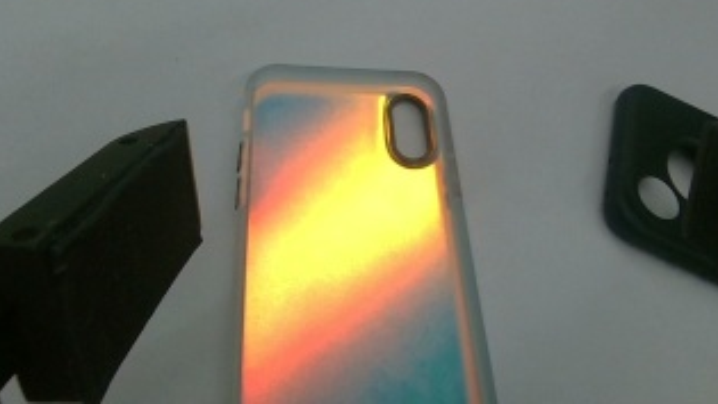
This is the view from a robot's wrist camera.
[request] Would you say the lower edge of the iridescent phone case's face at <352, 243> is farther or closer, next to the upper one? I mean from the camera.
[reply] closer
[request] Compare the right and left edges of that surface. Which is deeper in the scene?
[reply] right
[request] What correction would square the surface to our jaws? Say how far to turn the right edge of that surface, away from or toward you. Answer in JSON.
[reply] {"turn": "toward", "degrees": 13}
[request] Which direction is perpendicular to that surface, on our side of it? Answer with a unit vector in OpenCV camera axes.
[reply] [0.17, -0.38, -0.91]
